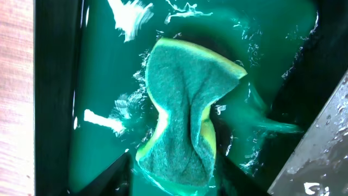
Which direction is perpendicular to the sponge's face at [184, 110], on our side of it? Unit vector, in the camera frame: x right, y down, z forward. (-0.05, 0.36, -0.93)
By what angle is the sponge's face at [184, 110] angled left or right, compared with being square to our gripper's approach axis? Left by 3 degrees
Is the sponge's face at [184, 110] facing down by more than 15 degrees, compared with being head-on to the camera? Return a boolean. True
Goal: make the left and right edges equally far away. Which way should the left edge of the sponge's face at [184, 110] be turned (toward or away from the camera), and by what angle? 0 degrees
